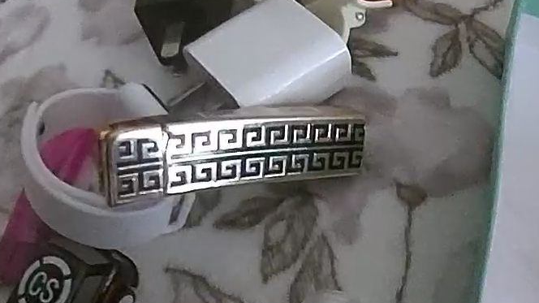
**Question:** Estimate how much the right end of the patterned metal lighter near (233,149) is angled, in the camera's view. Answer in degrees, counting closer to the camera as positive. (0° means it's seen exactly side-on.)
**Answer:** -24

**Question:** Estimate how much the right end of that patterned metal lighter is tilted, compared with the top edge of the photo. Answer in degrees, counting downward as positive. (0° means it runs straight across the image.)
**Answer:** -7

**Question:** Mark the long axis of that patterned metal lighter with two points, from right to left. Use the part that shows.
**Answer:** (366,138) and (100,169)

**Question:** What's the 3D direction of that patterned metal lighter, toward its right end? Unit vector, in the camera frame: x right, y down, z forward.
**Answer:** [0.89, -0.09, 0.44]

